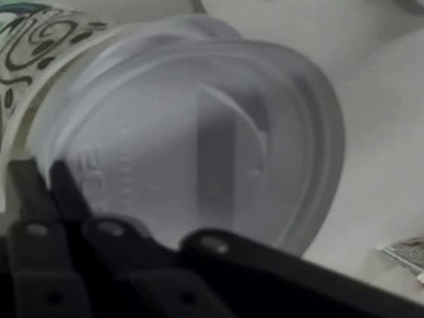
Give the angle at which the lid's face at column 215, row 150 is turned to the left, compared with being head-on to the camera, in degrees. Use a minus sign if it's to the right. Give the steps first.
Normal (right, down, forward): x=0.42, y=0.42, z=-0.80
Result: -28
